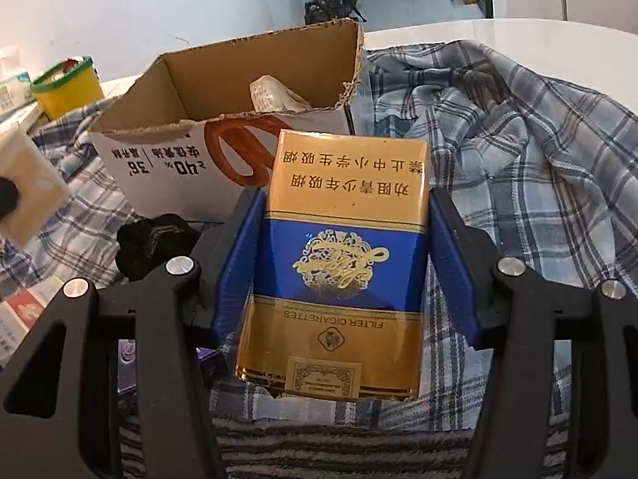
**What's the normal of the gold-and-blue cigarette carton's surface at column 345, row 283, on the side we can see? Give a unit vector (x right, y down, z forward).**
(-0.10, -0.14, -0.98)

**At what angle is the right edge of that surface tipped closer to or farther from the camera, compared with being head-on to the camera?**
2° closer

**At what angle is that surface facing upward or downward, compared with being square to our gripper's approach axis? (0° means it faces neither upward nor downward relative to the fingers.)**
45° up

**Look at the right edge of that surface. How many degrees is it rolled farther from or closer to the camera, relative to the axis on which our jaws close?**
3° closer

